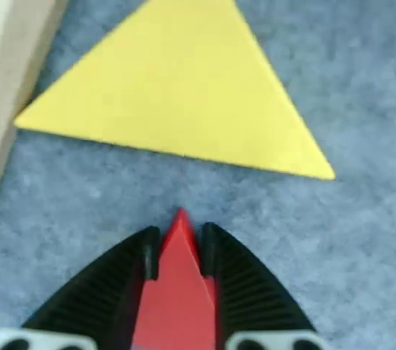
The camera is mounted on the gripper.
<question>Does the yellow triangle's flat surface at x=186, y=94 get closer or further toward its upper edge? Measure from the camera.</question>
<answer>closer</answer>
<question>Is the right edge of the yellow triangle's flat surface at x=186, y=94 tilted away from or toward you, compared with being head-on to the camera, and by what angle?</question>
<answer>4° toward</answer>
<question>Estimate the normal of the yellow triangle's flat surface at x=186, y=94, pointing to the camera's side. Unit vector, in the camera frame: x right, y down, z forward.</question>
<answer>[-0.04, 0.49, -0.87]</answer>
